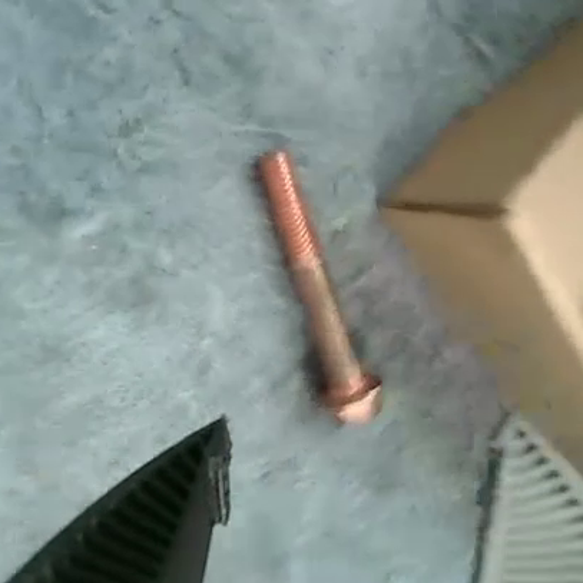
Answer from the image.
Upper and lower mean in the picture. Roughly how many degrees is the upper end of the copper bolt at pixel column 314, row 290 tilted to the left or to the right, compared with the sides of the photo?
19 deg left
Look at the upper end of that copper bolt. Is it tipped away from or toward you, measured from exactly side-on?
Toward
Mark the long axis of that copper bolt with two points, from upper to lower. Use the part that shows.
column 268, row 152 and column 360, row 423
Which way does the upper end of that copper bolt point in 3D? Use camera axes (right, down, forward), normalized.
(-0.32, -0.91, -0.27)
